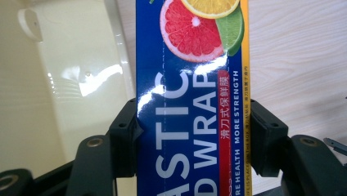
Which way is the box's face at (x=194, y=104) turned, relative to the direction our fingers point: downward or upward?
Upward.
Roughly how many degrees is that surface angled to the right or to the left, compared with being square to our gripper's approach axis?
2° to the right.
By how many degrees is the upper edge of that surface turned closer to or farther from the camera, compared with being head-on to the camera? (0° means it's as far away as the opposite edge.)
0°.
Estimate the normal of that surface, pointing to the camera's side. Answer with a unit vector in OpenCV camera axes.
x=0.04, y=-0.03, z=-1.00
